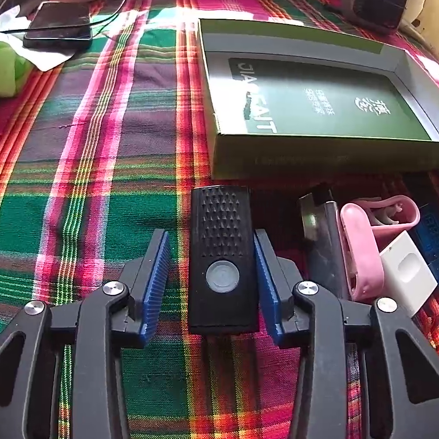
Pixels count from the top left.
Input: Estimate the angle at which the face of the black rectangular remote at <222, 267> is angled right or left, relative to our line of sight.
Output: 0°.
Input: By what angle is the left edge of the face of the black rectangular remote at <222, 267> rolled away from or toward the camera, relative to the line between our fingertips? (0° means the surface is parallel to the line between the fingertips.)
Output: 4° away.
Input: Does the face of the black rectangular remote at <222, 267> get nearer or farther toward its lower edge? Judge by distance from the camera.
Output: Nearer.
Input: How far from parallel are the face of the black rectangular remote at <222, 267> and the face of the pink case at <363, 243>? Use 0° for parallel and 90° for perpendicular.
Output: 12°.
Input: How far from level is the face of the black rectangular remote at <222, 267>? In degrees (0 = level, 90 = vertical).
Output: 7°.
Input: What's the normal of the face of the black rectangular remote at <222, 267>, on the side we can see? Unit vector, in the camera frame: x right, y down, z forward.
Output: (-0.01, -0.40, -0.92)
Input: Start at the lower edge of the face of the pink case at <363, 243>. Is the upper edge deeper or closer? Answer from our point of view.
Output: Deeper.
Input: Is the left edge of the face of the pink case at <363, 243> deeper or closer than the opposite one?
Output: Closer.
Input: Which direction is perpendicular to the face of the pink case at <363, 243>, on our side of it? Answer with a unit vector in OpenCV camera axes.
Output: (0.18, -0.45, -0.87)
